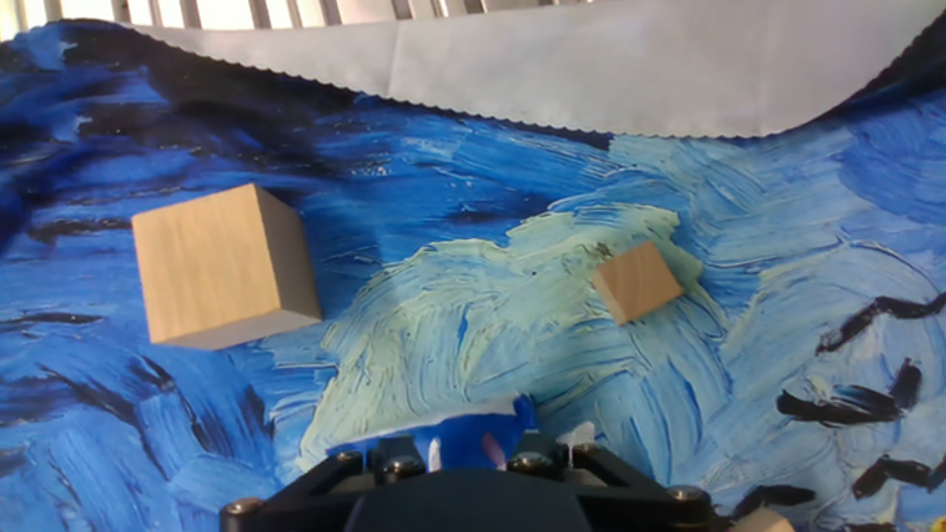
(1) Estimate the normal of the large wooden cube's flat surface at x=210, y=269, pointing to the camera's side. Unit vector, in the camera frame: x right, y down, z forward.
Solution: x=-0.06, y=-0.19, z=-0.98
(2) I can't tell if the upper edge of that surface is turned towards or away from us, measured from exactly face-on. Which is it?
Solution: away from us
